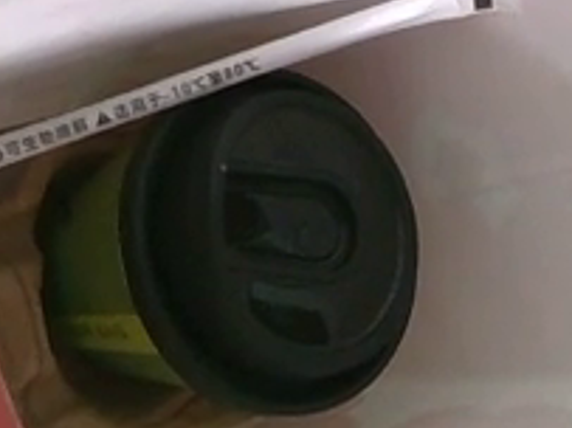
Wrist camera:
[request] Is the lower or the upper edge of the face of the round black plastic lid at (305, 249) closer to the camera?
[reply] lower
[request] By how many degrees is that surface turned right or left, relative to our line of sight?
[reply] right by 34 deg
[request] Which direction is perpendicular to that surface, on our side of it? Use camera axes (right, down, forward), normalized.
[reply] (0.55, -0.16, -0.82)
